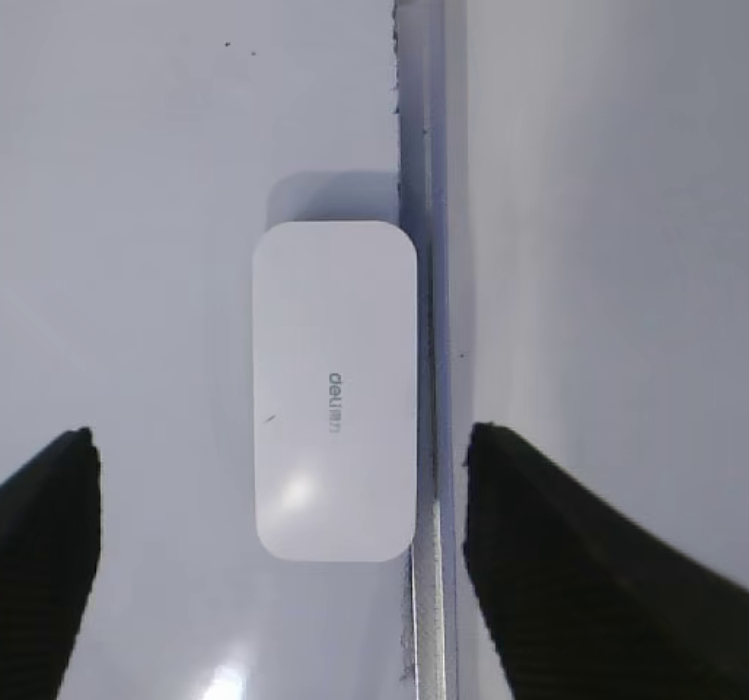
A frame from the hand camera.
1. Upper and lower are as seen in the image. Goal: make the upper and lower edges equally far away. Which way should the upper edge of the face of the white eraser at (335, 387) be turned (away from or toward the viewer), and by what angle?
turn it away from the viewer by 13 deg
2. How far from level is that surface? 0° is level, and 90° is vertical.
4 deg
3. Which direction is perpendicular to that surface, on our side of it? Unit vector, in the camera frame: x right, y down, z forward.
[0.02, 0.18, -0.98]
